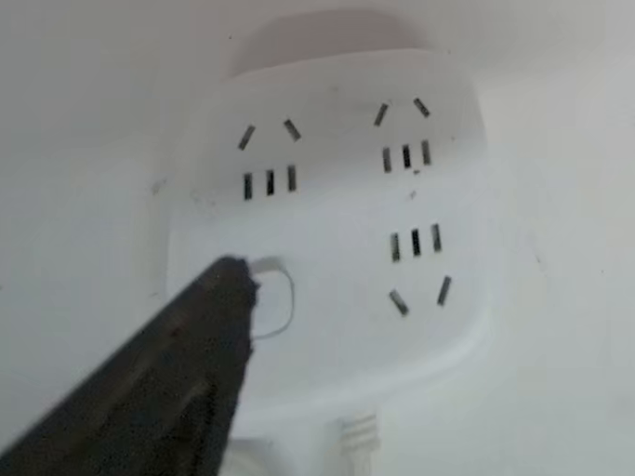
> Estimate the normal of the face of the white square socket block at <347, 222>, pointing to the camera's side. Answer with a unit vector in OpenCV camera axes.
[-0.10, -0.12, -0.99]
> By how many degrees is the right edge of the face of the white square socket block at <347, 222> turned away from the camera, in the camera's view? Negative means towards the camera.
-3
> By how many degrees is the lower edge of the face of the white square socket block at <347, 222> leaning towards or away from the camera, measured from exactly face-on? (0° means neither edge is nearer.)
towards the camera by 8°
